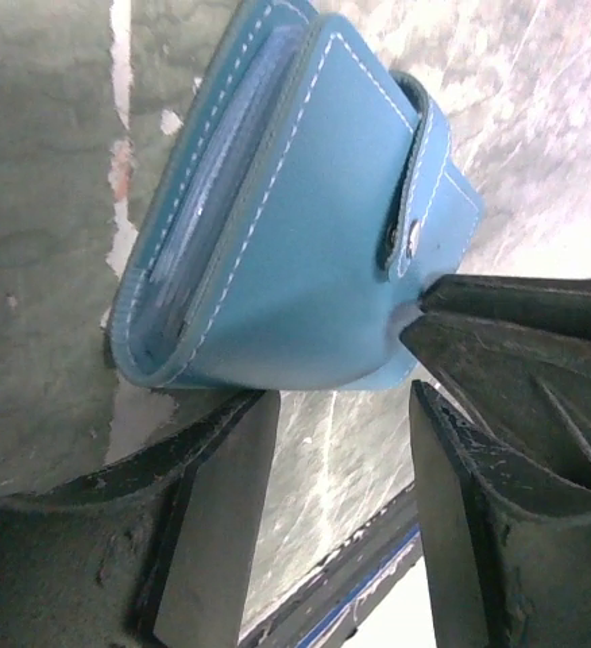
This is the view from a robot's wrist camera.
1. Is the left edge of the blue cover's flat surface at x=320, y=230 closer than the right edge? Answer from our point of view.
yes
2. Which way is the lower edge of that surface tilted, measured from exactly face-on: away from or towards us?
away from us
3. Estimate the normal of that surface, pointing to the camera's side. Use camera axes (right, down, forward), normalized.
x=0.71, y=0.43, z=-0.56
